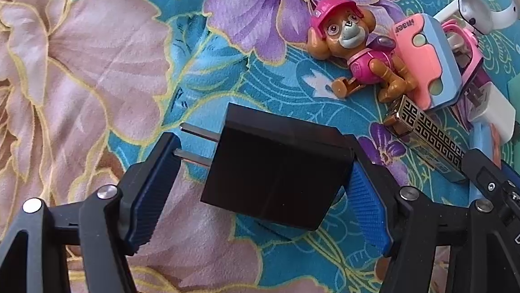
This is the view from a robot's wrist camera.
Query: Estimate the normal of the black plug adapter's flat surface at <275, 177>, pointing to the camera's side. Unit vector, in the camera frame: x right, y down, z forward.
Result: (-0.05, 0.40, -0.92)
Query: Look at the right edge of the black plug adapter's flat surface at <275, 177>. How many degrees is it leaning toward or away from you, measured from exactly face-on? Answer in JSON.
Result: {"direction": "none", "degrees": 0}
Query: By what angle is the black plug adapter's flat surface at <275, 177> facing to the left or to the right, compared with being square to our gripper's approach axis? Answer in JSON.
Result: {"direction": "left", "degrees": 4}
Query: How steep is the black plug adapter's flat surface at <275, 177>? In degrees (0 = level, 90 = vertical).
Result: 38 degrees.
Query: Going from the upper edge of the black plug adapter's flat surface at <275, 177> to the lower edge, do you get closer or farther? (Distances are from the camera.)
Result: Farther.
